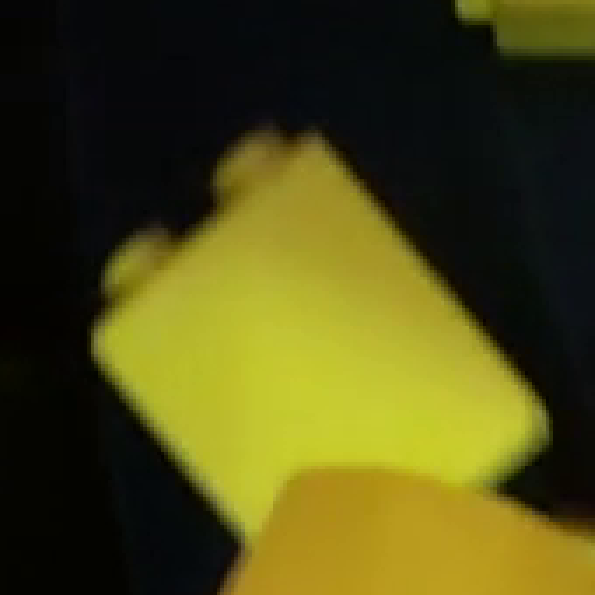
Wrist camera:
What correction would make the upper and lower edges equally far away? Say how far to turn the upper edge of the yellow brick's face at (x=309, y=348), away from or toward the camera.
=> Turn it away from the camera by 4°.
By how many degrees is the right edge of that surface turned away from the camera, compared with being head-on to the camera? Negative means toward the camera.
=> -4
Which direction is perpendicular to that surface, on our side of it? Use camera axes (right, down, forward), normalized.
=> (-0.08, 0.03, -1.00)
